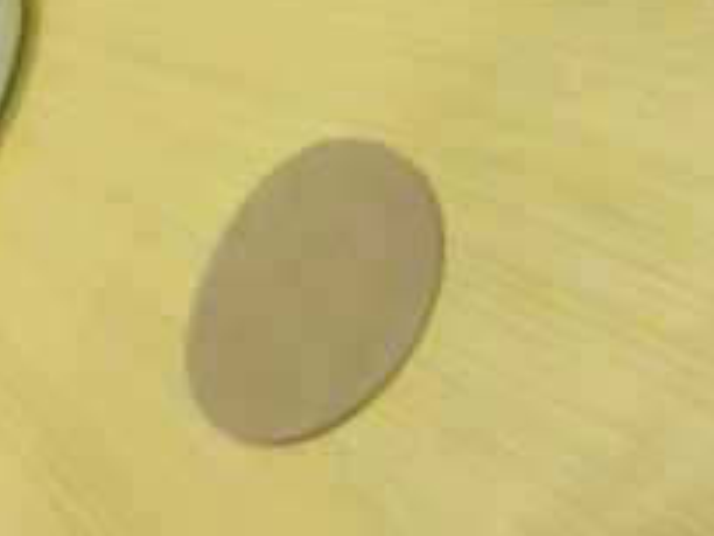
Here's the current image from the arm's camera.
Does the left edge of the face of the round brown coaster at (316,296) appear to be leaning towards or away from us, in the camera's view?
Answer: away
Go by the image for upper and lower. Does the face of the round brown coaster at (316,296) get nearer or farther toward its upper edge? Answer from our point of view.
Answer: farther
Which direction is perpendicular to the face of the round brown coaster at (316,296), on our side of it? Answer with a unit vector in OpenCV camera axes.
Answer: [-0.63, -0.37, -0.69]
